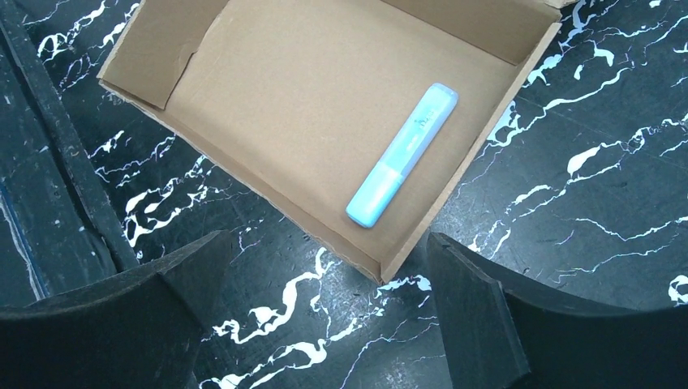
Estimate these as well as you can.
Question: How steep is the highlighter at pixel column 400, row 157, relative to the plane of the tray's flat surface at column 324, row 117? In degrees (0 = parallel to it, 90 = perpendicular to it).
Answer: 2 degrees

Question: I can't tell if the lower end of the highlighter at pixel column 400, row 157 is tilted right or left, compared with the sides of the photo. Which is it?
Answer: Left

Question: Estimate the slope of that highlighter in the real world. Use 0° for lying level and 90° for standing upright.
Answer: 3 degrees

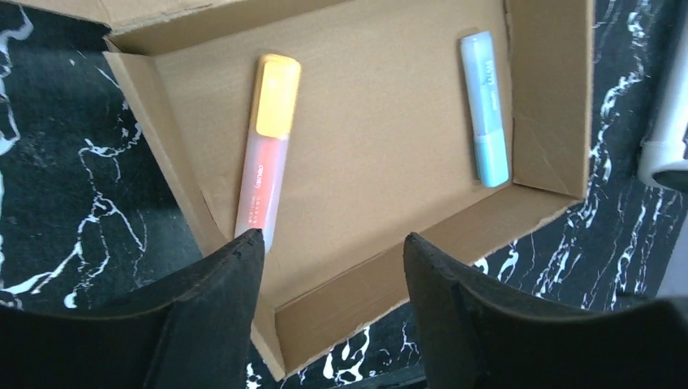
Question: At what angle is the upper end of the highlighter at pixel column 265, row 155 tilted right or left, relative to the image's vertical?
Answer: 9 degrees right

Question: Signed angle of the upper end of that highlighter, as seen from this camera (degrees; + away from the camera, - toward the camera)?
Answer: -7

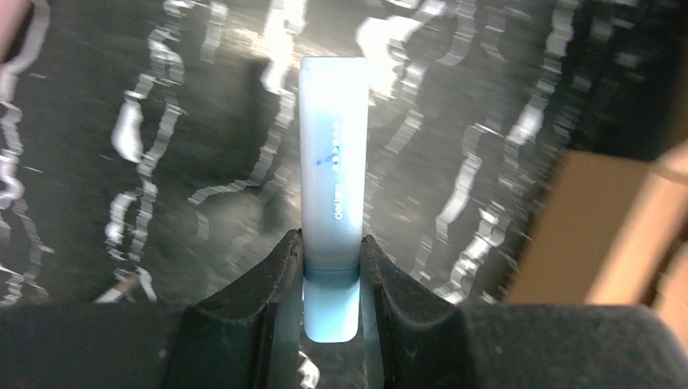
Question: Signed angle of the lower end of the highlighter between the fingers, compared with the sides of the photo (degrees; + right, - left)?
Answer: -1

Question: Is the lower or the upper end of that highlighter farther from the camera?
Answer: Lower

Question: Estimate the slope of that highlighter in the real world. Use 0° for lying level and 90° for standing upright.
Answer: 0 degrees

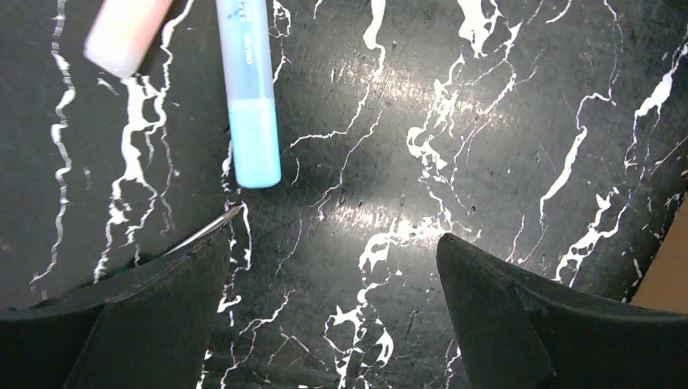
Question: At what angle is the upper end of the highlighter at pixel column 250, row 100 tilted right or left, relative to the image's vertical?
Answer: 6 degrees left

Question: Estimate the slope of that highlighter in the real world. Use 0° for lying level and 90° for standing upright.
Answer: 2 degrees

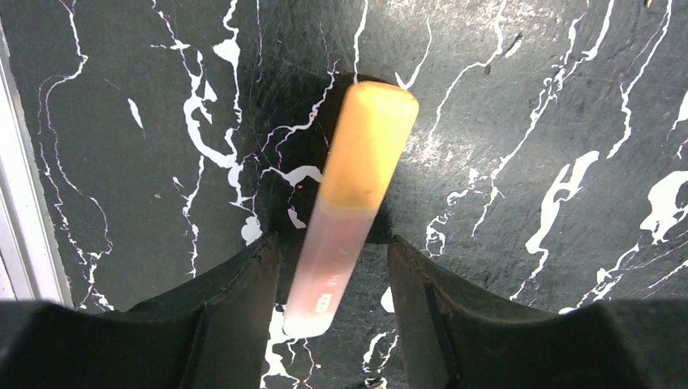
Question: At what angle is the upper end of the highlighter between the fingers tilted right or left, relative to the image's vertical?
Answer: 19 degrees right

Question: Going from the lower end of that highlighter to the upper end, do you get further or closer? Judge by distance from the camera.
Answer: Closer

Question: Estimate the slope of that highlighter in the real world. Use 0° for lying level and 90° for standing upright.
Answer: 1 degree

